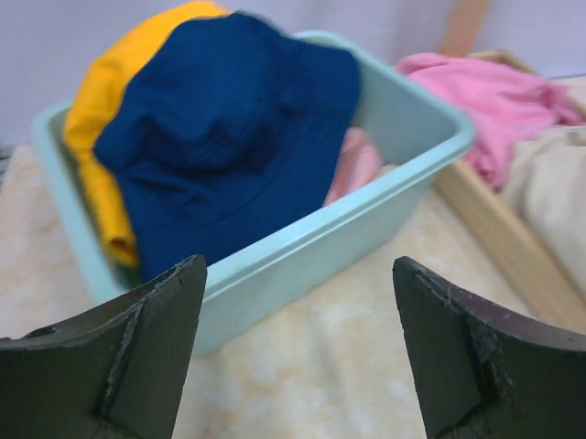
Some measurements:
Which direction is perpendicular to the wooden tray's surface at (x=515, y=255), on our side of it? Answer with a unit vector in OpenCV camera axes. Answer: (-0.95, 0.25, -0.21)
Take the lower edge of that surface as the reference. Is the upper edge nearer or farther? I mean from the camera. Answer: Nearer
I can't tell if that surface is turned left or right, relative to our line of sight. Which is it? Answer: Left
